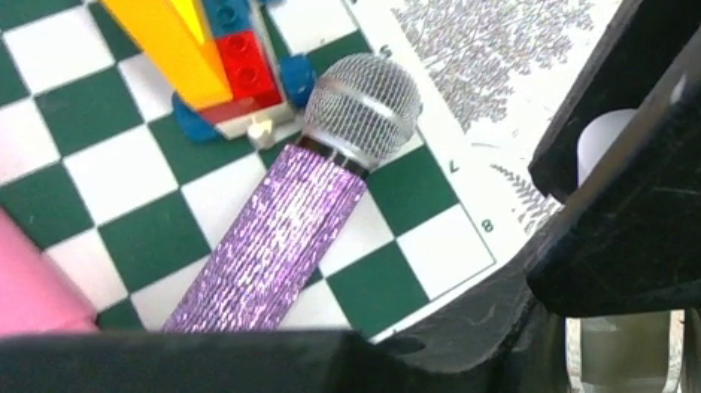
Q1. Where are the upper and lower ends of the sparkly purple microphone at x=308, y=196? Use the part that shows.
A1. x=397, y=65 and x=205, y=348

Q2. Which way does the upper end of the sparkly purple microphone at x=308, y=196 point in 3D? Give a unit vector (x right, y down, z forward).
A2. x=0.52, y=-0.86, z=0.01

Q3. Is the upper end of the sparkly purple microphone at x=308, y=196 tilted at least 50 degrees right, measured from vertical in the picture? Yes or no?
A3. No.

